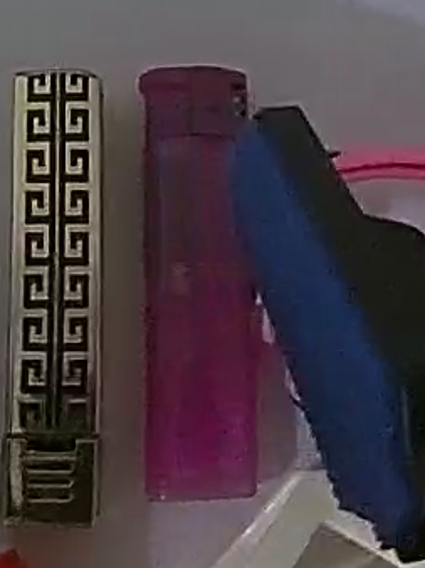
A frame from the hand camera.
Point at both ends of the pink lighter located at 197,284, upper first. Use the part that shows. 176,66 and 211,501
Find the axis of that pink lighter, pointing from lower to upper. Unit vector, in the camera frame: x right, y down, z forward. x=-0.10, y=-0.99, z=0.10
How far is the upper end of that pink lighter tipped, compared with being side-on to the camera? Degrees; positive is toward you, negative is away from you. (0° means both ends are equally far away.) -6
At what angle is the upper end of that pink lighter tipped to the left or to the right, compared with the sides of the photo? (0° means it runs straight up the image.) 5 degrees left
